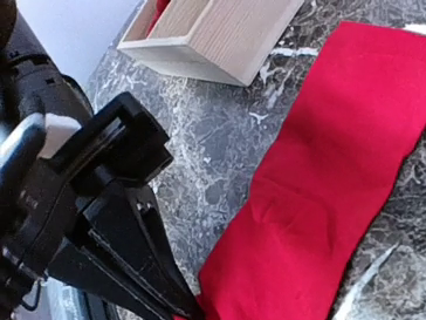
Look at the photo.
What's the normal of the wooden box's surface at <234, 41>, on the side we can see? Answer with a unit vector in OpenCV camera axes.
x=0.43, y=0.24, z=-0.87
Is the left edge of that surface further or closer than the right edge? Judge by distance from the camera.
Closer.
